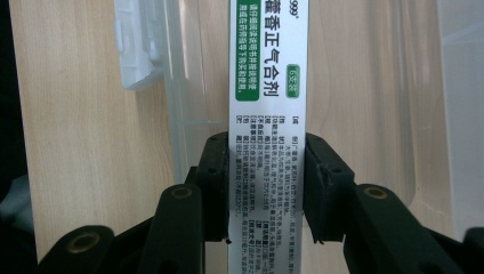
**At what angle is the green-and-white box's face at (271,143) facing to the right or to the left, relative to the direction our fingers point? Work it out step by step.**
Normal (right, down, forward): x=-0.02, y=0.04, z=-1.00
Fingers: x=-0.01, y=-0.30, z=0.96
Result: 1 degree to the left

